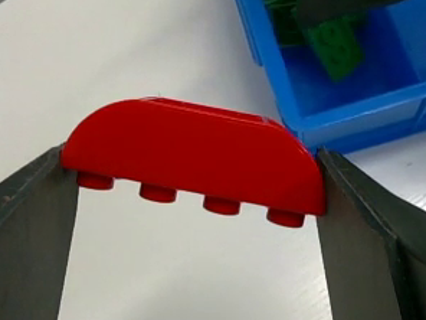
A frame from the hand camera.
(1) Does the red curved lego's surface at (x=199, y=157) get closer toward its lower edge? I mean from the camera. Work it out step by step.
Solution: Normal (right, down, forward): x=-0.05, y=0.19, z=-0.98
Result: No
